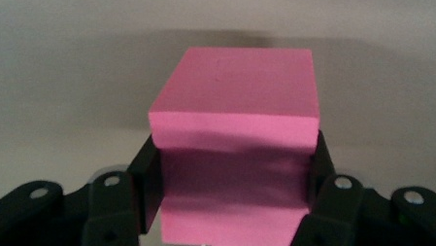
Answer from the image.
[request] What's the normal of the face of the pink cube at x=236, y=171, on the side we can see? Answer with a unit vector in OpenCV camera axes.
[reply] x=-0.16, y=0.55, z=-0.82
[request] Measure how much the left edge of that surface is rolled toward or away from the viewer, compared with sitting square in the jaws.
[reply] 4° away from the viewer.
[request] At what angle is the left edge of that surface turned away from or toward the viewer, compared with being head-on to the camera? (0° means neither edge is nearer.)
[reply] 9° away from the viewer.
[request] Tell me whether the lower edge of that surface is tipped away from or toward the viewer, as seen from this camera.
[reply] Away from the viewer.
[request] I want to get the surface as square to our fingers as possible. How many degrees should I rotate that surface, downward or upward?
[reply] Turn it 13° upward.
